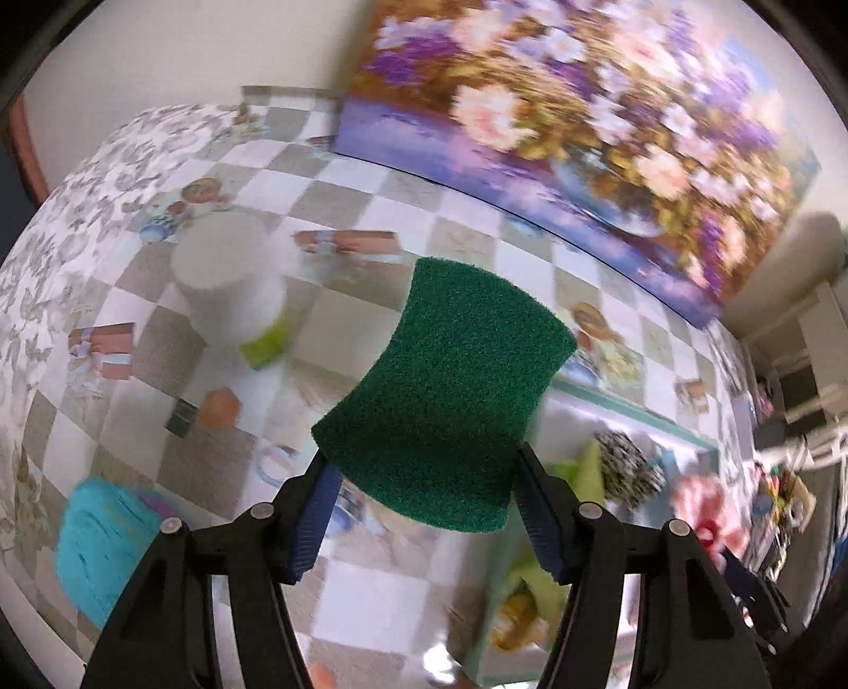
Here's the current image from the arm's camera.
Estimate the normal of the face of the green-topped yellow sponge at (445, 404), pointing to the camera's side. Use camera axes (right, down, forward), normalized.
(0.13, -0.32, -0.94)
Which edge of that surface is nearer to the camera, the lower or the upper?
the lower edge
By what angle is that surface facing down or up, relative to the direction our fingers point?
31 degrees up
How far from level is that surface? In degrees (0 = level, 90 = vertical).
9 degrees
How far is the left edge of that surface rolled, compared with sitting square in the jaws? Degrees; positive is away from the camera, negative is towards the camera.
-6
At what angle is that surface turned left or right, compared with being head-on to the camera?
11 degrees right
